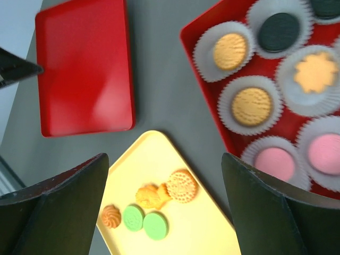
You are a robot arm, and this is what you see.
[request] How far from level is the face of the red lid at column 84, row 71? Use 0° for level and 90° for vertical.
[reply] 9°.
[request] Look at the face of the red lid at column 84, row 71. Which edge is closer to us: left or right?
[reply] Right.
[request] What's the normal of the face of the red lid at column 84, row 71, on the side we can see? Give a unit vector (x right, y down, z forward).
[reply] x=-0.34, y=0.00, z=-0.94
